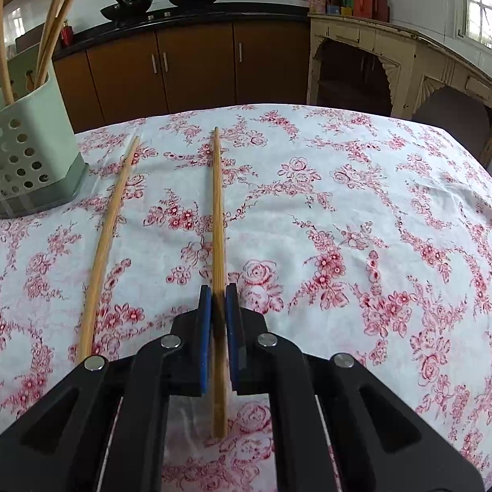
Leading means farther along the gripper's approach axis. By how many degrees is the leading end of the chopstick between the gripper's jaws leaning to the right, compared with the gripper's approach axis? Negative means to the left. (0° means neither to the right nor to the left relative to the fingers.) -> -1
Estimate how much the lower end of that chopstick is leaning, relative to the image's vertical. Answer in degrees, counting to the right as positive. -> 1
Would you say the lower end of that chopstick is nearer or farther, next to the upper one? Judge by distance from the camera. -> nearer
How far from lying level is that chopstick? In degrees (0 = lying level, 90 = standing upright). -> 0°
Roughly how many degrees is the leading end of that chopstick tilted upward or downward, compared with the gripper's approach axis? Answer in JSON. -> {"direction": "up", "degrees": 35}
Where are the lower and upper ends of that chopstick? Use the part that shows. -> [220, 438] and [217, 127]
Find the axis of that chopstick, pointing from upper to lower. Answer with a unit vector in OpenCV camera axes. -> (0.08, 0.80, -0.60)
